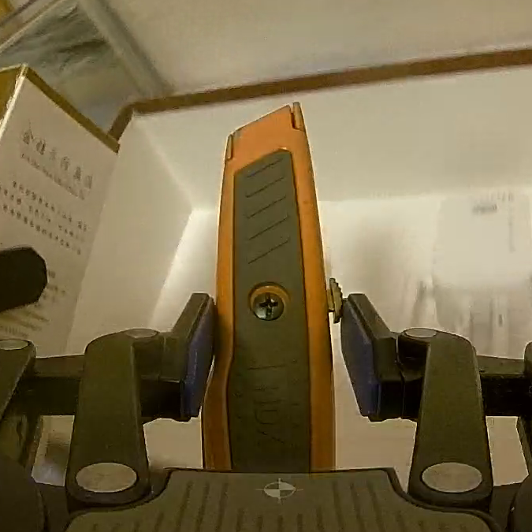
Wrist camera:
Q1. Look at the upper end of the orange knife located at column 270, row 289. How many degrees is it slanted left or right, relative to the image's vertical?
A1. Left by 2 degrees.

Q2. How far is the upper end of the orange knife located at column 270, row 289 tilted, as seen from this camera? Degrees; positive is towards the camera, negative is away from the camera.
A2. -31

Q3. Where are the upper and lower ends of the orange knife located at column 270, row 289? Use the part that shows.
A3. column 265, row 105 and column 277, row 472

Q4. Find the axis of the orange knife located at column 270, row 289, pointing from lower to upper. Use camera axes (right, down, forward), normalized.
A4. x=-0.02, y=-0.87, z=0.50

